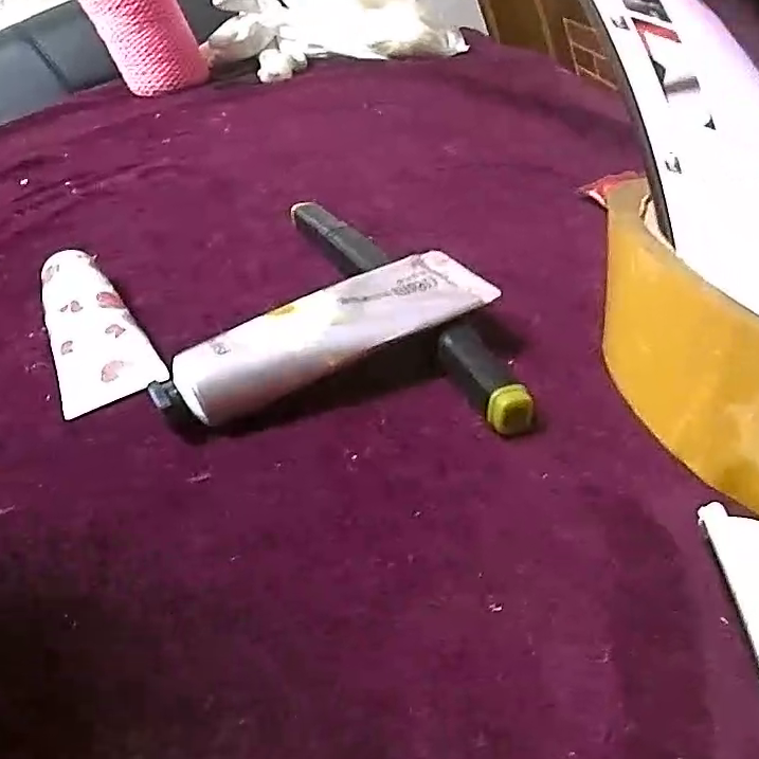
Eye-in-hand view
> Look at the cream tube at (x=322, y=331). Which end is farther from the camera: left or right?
Right.
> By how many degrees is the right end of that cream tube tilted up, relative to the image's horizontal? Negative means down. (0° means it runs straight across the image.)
25
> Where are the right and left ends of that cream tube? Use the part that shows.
(x=484, y=260) and (x=159, y=413)
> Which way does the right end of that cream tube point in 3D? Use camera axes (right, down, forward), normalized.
x=0.82, y=-0.42, z=0.39
